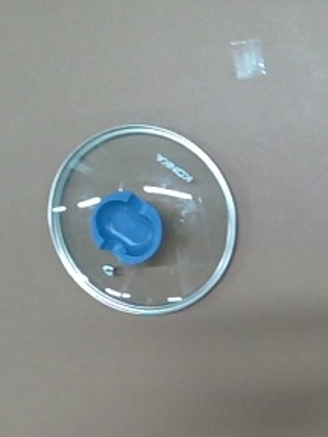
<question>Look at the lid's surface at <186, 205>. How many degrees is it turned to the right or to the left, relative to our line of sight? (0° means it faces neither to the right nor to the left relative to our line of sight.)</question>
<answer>left by 13°</answer>
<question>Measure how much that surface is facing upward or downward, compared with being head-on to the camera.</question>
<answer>down by 3°</answer>
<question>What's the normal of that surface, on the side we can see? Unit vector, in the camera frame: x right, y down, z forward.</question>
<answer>x=-0.26, y=0.06, z=-0.96</answer>
